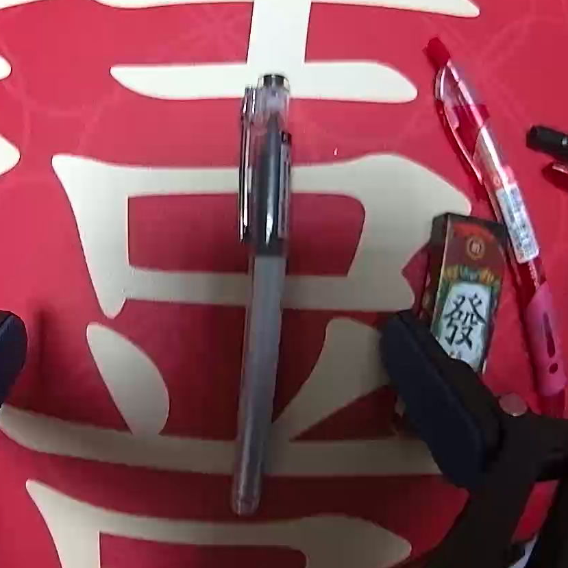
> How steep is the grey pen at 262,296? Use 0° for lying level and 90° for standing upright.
2°
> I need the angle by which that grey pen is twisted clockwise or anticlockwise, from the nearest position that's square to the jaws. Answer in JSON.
{"direction": "clockwise", "degrees": 2}
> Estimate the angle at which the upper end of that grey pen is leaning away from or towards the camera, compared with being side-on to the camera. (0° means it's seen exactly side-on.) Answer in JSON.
{"direction": "towards", "degrees": 6}
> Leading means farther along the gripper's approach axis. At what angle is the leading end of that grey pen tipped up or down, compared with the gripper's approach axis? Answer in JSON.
{"direction": "up", "degrees": 65}
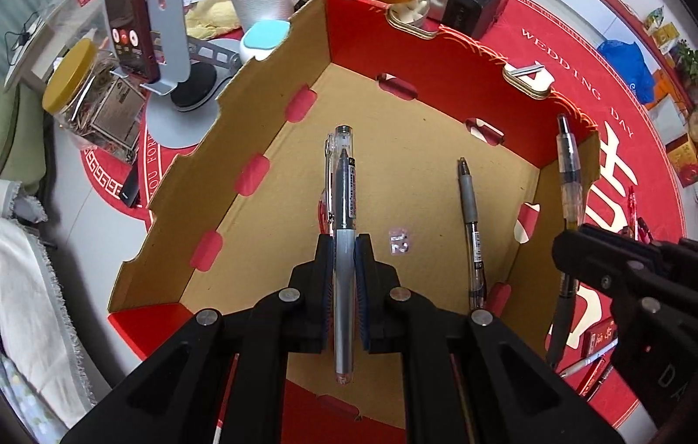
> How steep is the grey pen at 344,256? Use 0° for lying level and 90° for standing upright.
1°
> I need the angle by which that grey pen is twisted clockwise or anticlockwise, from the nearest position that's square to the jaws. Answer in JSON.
{"direction": "none", "degrees": 0}
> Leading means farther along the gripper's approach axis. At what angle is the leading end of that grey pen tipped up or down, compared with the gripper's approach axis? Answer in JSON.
{"direction": "up", "degrees": 56}
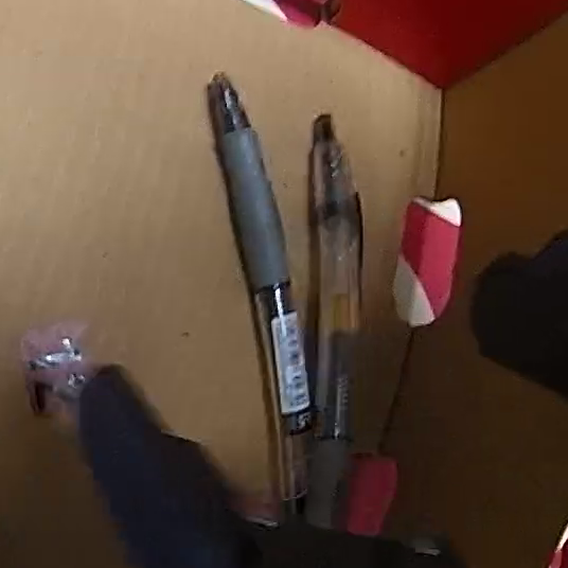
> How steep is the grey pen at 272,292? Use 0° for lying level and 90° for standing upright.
1°
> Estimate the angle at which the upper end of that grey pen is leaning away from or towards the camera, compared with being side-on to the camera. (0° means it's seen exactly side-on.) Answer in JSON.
{"direction": "towards", "degrees": 5}
